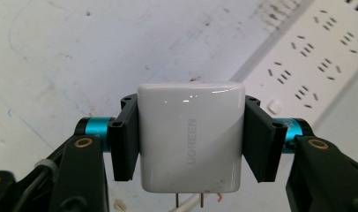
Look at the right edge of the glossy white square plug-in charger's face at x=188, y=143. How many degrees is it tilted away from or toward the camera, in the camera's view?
3 deg away.
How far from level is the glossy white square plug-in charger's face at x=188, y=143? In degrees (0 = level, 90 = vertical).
16 deg.
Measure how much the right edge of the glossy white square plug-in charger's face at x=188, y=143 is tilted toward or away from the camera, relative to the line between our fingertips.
2 deg toward.
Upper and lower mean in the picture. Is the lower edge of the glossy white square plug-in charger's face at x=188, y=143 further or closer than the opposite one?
Further.
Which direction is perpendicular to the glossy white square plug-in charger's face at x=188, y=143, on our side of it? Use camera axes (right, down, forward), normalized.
[0.00, 0.16, -0.99]
